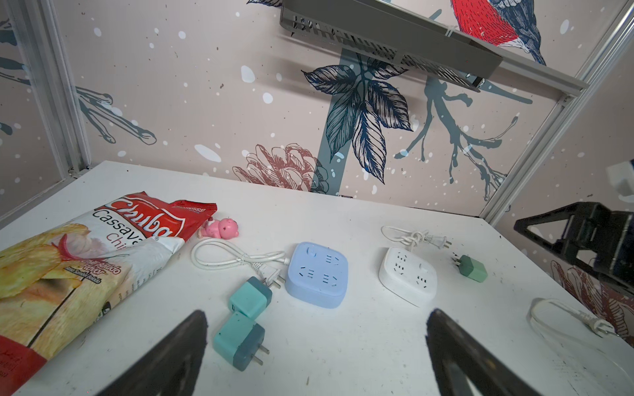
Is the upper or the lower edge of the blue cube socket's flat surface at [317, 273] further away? upper
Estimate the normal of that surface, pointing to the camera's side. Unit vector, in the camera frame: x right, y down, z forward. (0.24, -0.83, -0.50)
